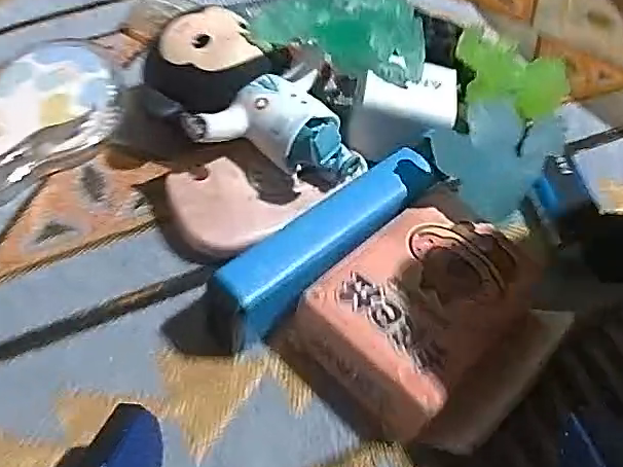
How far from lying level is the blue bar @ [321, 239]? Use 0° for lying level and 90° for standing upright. 2°.
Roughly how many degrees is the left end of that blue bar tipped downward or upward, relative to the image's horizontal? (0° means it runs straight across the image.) 39° downward.
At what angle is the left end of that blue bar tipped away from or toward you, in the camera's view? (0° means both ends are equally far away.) 31° toward me.
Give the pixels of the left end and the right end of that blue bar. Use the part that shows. [214, 327] and [428, 151]
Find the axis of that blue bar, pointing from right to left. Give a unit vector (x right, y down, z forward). x=-0.68, y=0.55, z=-0.48
